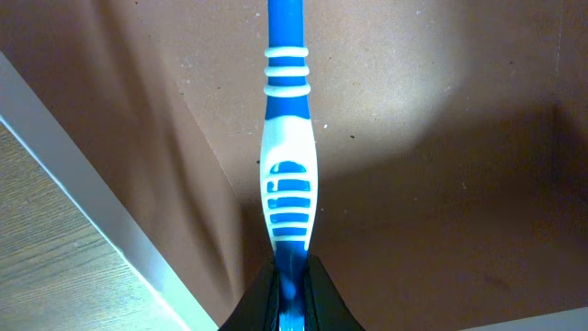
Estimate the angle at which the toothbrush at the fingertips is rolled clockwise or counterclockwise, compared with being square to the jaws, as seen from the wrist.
Counterclockwise by 1 degree.
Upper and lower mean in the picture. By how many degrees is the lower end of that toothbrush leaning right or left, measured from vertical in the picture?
0 degrees.
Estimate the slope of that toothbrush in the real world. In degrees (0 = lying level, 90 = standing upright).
18 degrees.
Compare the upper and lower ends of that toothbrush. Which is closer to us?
The upper end.
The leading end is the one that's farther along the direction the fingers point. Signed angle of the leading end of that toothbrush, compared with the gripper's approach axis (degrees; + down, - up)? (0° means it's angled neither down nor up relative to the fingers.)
-75
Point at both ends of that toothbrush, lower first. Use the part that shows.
(290, 330) and (287, 0)
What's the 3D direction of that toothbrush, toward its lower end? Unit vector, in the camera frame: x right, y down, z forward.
(0.00, 0.98, 0.19)
